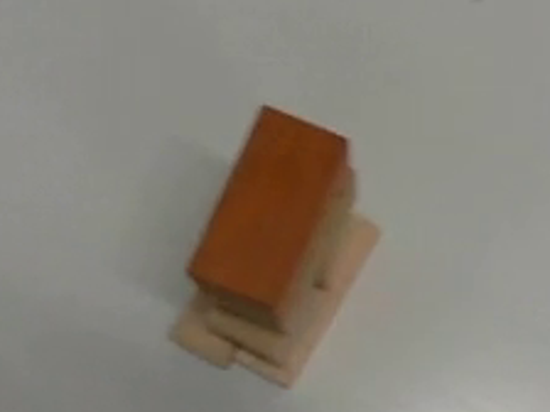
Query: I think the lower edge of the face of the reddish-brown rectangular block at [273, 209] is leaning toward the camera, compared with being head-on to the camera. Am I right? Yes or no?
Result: yes
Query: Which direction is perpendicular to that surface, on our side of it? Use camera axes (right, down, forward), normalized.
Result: x=-0.10, y=-0.29, z=-0.95
